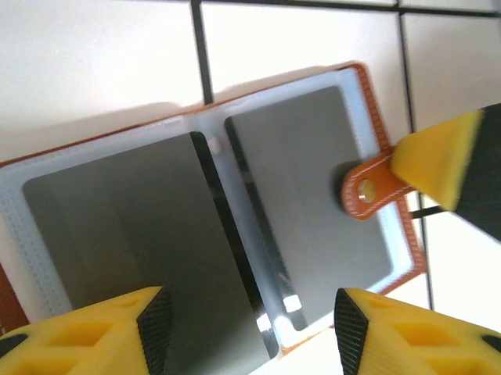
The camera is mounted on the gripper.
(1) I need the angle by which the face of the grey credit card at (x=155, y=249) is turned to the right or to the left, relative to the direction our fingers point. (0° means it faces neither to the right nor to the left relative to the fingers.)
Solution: 23 deg to the right
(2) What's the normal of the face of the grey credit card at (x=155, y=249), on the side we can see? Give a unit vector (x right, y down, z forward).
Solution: (0.35, 0.00, -0.94)
